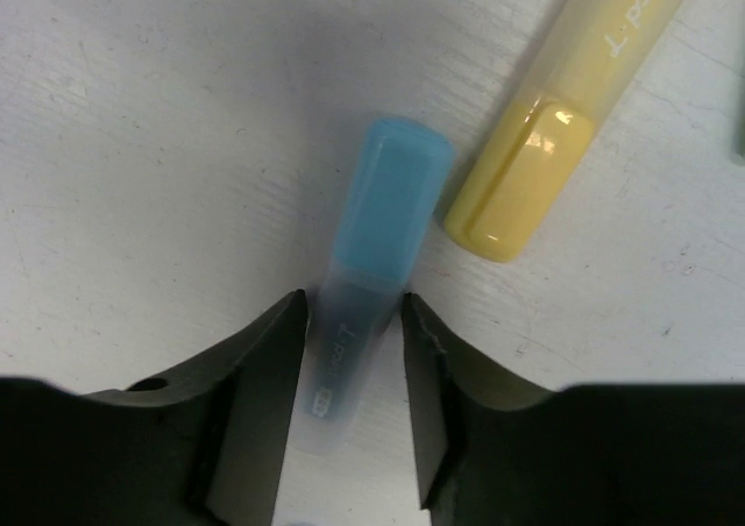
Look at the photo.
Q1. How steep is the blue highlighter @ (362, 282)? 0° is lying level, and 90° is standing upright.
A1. 0 deg

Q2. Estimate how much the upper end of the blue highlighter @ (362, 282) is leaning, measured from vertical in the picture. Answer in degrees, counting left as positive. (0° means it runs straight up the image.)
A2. -18

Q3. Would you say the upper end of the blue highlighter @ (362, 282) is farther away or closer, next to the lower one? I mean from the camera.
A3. closer

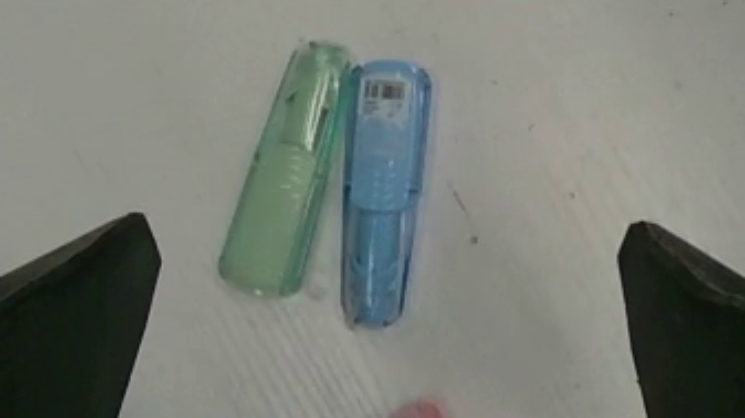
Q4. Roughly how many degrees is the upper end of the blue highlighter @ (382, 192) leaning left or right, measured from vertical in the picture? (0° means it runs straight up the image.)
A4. right by 6 deg

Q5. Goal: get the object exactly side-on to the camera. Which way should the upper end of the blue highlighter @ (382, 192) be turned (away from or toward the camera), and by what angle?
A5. turn it toward the camera by 2 deg

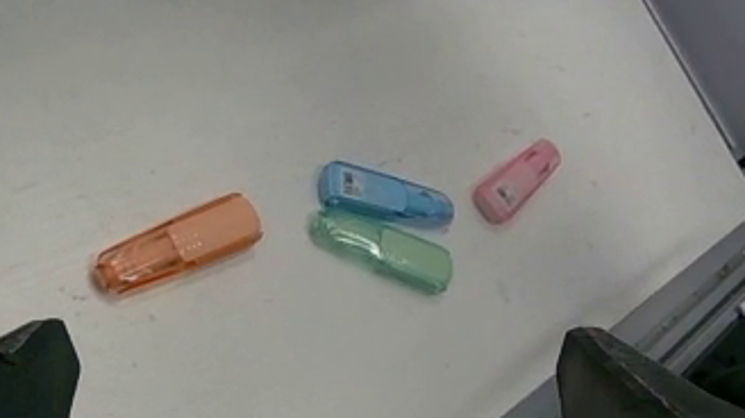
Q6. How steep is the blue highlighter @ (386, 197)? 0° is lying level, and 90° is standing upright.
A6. 2 deg

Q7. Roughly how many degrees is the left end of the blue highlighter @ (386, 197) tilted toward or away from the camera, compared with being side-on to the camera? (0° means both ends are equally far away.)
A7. toward by 35 deg

